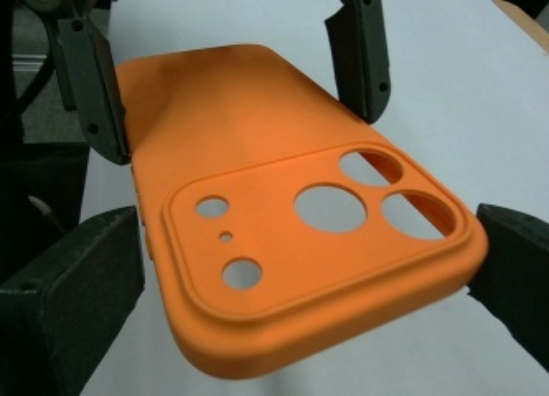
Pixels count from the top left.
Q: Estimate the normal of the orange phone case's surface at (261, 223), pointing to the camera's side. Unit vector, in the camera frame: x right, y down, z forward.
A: [0.00, -0.77, -0.64]
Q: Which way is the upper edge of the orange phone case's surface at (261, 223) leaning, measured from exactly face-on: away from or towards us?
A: Away from us
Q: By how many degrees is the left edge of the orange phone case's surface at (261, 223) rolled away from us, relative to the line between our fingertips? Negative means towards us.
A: 1
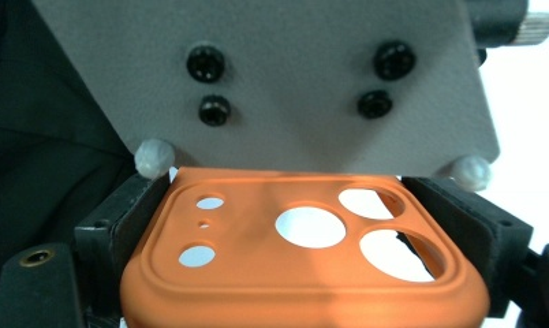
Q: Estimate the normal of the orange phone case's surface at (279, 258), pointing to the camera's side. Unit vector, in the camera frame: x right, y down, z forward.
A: [0.02, -0.86, -0.51]
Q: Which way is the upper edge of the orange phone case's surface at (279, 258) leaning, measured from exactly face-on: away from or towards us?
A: Away from us
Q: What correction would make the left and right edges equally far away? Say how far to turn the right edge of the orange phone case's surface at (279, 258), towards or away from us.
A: Turn it 3° towards us
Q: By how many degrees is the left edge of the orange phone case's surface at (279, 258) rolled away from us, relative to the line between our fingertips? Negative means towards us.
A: 1
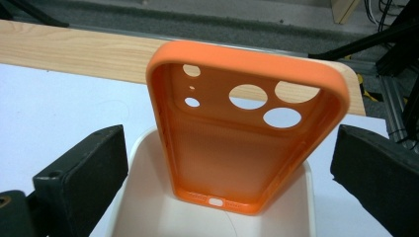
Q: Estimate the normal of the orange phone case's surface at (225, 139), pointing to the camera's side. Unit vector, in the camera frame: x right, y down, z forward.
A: [-0.20, 0.74, -0.64]
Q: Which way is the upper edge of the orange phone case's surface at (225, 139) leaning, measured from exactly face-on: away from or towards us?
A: Towards us
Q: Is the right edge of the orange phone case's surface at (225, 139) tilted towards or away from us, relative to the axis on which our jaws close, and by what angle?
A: 12° towards us
